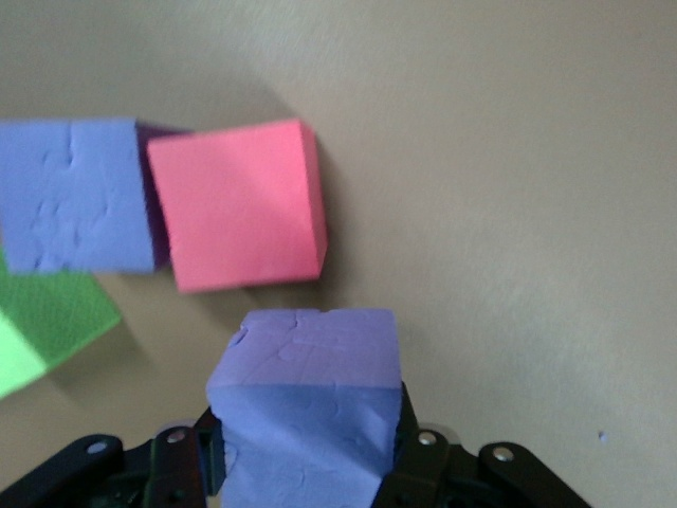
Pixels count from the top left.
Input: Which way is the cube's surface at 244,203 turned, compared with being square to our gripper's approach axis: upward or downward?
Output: downward
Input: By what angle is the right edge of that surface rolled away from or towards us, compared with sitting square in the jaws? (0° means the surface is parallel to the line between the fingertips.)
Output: towards us by 2°
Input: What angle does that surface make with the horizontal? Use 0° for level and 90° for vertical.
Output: 0°
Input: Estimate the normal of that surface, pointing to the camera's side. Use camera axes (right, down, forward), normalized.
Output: x=-0.04, y=0.22, z=-0.97
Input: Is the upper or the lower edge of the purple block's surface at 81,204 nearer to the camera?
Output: the upper edge
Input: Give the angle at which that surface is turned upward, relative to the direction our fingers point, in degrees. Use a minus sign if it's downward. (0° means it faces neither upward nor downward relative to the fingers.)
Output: -8
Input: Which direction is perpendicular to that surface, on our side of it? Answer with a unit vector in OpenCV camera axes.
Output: x=-0.03, y=0.22, z=-0.98
